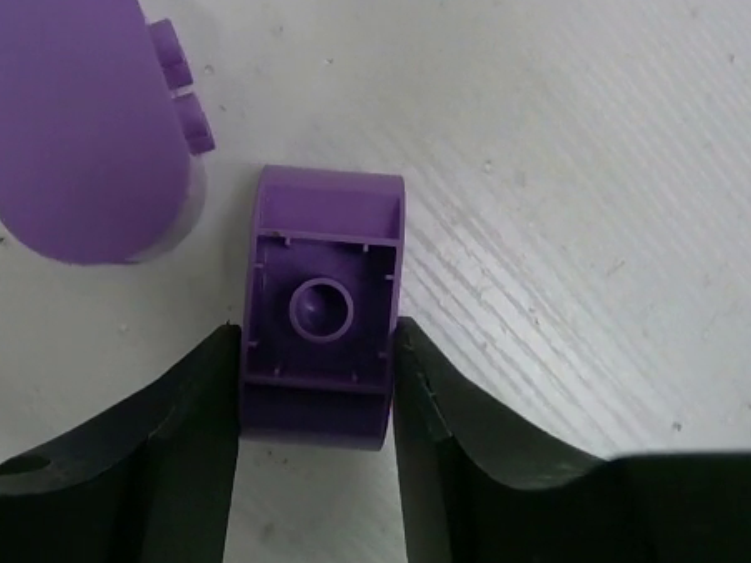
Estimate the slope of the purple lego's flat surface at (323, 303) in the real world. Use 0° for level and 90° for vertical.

5°

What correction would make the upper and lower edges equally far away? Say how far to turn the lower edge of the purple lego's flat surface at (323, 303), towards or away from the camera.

turn it 2° towards the camera

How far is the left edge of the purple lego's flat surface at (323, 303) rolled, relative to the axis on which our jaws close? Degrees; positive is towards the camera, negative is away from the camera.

1

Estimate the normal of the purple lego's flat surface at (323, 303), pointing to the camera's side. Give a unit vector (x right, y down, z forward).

[0.06, 0.01, -1.00]

